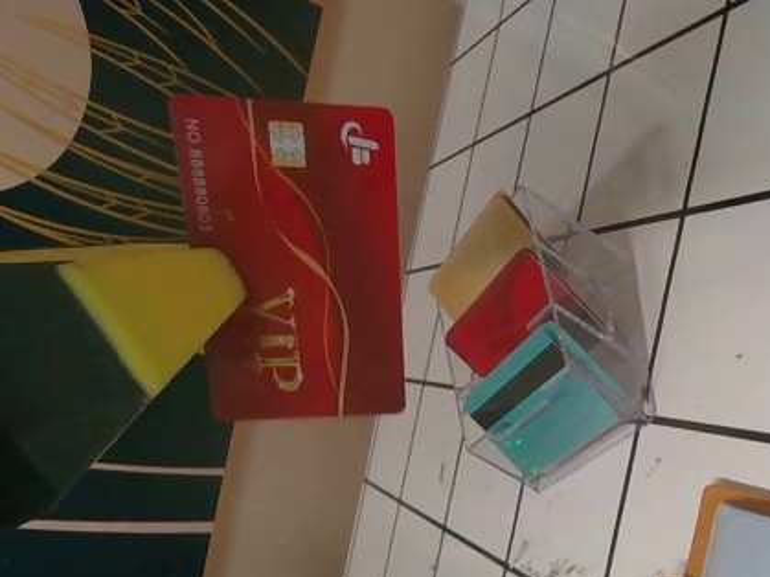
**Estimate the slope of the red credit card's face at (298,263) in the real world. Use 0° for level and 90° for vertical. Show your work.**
Normal (right, down, forward): [0.02, 0.15, -0.99]
Up: [-0.93, -0.25, -0.27]
Result: 78°

